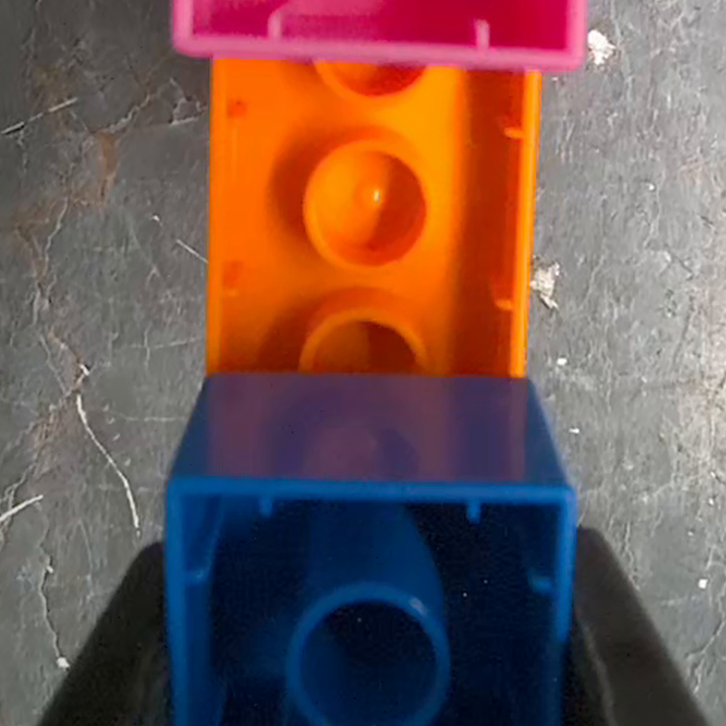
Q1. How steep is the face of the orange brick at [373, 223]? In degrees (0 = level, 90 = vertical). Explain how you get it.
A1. Normal (right, down, forward): x=-0.05, y=0.40, z=-0.91
Up: x=-0.01, y=0.37, z=-0.93
Result: 3°

